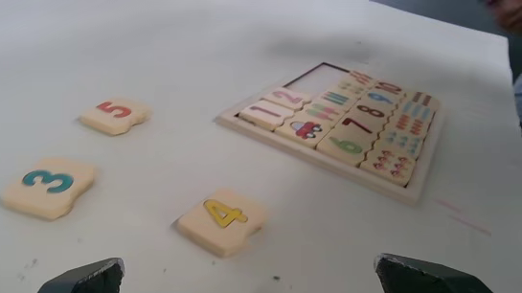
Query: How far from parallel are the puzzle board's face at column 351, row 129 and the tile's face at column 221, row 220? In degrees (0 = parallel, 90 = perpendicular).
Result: 2°
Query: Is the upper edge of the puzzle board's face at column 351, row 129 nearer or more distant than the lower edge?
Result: More distant
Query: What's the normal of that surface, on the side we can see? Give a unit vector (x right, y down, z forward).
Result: x=0.23, y=-0.85, z=-0.47
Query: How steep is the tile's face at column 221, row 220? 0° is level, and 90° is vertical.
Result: 2°
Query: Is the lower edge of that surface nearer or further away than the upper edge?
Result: Nearer
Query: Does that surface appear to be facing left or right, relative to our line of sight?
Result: Right
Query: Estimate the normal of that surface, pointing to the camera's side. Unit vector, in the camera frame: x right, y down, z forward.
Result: x=0.27, y=-0.84, z=-0.46
